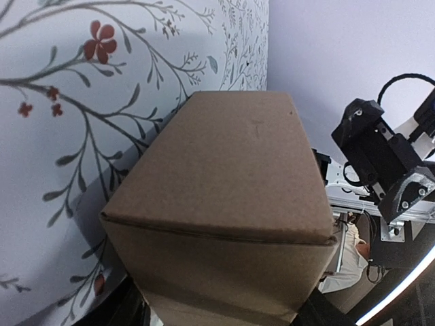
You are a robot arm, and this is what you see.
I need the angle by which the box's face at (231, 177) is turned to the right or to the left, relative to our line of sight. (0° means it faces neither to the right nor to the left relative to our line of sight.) 0°
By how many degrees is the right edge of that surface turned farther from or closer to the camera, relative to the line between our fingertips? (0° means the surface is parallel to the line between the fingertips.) 2° closer
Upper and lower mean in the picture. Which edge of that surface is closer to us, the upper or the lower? lower
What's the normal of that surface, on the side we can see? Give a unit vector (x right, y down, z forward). (-0.04, -0.82, -0.57)
